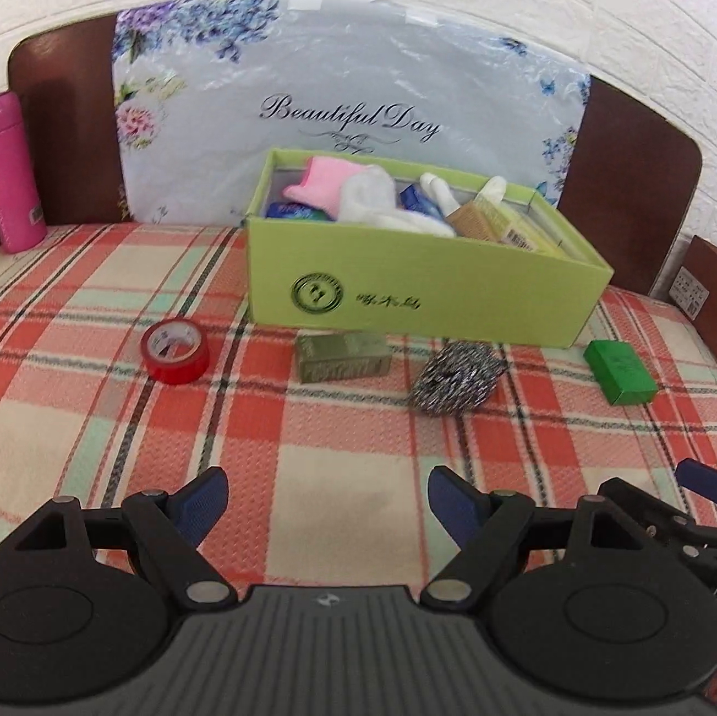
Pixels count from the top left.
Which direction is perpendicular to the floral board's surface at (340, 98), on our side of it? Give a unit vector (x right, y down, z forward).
(0.03, 0.67, -0.74)
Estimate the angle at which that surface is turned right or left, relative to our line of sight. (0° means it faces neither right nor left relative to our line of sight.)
0 degrees
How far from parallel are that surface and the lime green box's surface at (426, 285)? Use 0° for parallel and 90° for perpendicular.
5 degrees
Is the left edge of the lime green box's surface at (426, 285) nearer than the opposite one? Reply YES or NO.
YES
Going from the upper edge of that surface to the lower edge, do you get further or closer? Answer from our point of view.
further
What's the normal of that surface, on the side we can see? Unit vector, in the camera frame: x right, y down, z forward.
(0.07, 0.73, -0.68)
